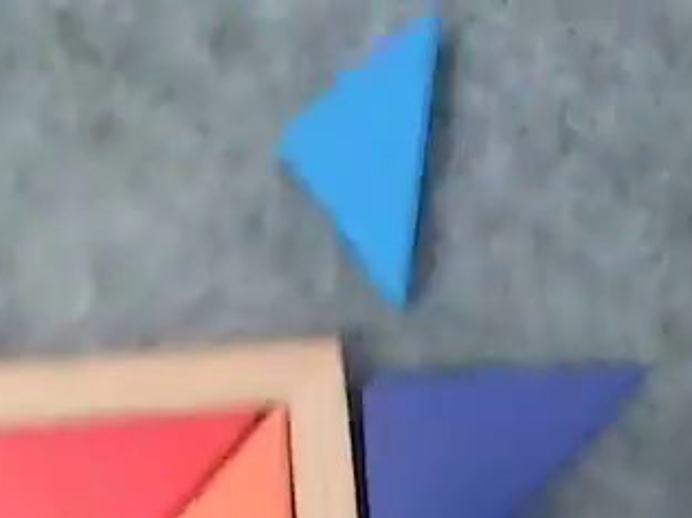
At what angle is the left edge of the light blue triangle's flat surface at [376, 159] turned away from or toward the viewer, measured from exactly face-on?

Toward the viewer by 3°

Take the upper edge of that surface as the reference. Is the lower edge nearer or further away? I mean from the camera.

Nearer

